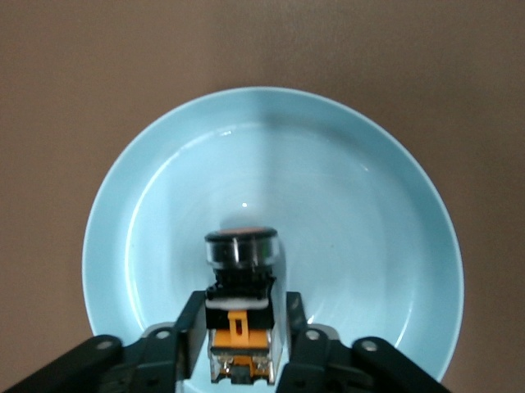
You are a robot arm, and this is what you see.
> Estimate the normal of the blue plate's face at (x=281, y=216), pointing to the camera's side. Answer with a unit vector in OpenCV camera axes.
(-0.18, 0.07, -0.98)
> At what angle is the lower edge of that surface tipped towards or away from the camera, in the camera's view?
Away by 8 degrees
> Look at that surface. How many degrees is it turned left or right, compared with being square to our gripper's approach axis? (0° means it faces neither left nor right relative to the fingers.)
Left by 10 degrees
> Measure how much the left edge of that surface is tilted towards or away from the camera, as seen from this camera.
Away by 7 degrees
